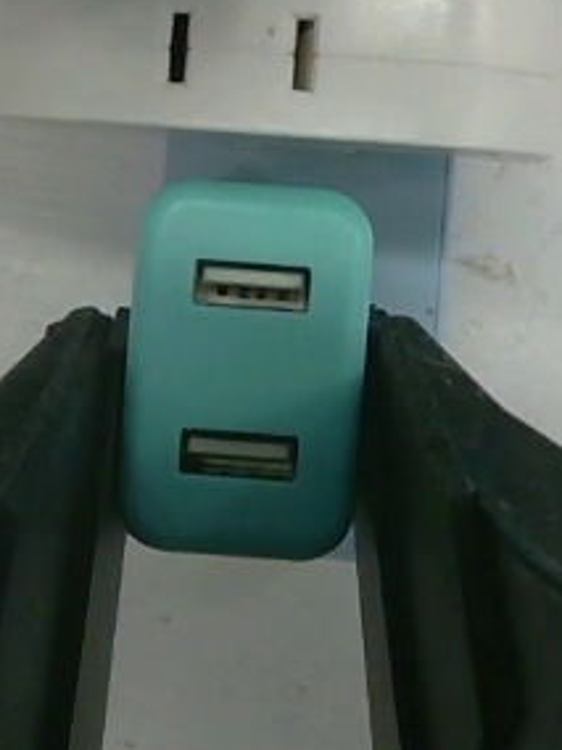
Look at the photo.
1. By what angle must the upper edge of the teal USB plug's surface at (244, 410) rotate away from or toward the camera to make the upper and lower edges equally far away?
Turn it 12 degrees away from the camera
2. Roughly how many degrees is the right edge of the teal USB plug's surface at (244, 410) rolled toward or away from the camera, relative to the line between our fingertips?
0 degrees
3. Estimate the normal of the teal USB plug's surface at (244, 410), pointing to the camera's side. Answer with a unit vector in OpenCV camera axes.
(0.02, 0.18, -0.98)
